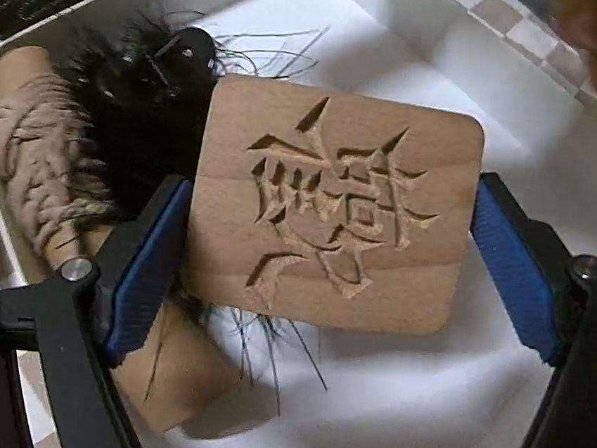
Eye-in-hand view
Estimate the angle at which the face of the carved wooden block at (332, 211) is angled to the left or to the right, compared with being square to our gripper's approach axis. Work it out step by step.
Normal (right, down, forward): [-0.06, 0.10, -0.99]
Fingers: [0.05, -0.59, 0.81]
Result: to the left by 1°
